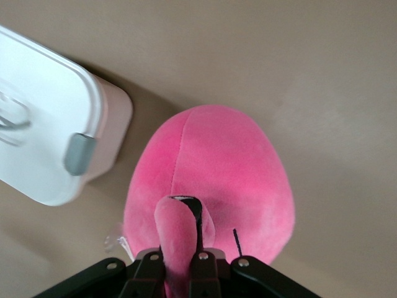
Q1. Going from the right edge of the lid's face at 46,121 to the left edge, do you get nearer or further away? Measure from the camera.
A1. further away

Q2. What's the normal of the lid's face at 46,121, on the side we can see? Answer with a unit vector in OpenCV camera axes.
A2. (-0.26, 0.14, -0.95)

